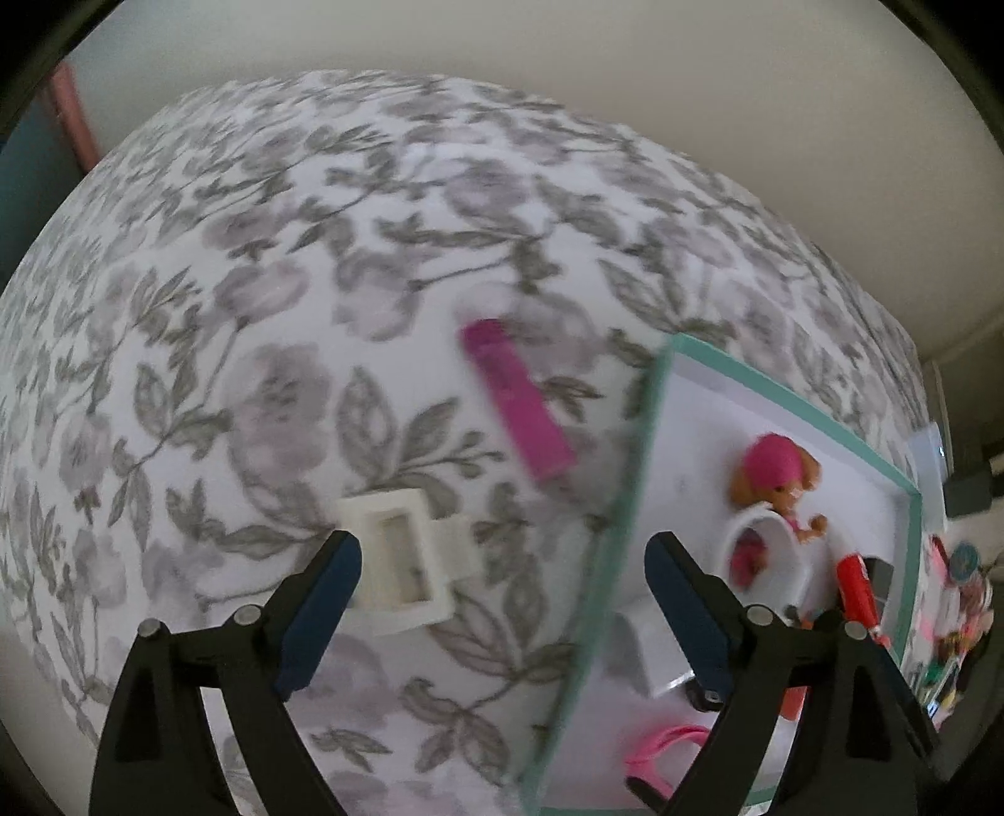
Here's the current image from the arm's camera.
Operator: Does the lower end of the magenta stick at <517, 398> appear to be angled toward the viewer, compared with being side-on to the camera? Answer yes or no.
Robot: Yes
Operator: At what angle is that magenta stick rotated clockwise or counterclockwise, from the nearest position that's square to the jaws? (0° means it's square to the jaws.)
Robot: 29° CCW
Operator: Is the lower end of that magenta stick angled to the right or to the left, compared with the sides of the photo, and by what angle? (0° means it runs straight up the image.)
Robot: 27° right
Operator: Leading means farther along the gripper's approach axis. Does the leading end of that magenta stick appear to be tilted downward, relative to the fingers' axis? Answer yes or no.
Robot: No
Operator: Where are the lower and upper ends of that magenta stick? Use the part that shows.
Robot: <557, 478> and <475, 319>
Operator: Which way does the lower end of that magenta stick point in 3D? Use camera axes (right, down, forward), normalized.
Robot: [0.43, 0.87, -0.23]
